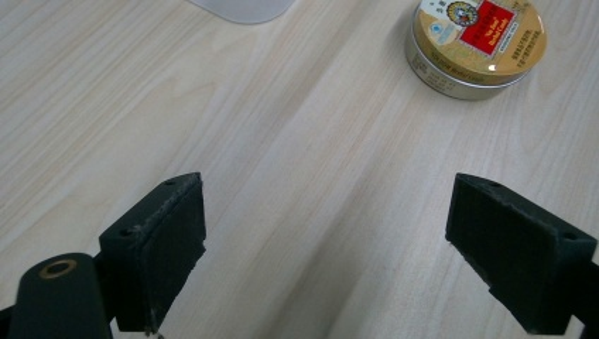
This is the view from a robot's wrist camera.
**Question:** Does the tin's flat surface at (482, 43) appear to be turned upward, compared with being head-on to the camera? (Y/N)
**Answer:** Y

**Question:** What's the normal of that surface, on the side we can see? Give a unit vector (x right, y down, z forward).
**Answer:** (0.05, -0.34, -0.94)

